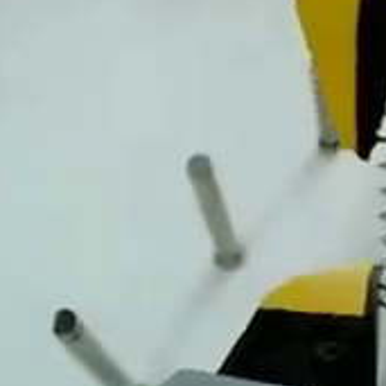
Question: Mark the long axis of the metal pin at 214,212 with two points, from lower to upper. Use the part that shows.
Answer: 235,268 and 195,155

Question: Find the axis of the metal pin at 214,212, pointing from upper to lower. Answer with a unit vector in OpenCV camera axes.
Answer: (0.26, 0.76, 0.60)

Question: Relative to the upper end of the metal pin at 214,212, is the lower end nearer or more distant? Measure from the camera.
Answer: More distant.

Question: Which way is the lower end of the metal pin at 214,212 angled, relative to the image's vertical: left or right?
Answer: Right.

